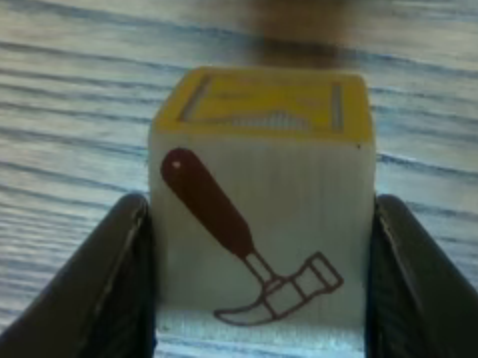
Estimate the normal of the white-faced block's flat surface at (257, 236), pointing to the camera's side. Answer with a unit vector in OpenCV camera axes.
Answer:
x=-0.10, y=0.38, z=-0.92
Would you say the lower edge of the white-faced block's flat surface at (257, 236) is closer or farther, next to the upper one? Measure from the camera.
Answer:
farther
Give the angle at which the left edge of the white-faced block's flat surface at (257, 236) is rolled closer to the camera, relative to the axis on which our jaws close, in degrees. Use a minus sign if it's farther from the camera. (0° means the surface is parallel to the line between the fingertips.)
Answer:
-4
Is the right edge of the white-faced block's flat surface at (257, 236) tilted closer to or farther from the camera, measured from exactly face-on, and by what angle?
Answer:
closer by 5°
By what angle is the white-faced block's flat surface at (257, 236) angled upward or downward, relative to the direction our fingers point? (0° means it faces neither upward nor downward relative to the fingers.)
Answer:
up by 18°
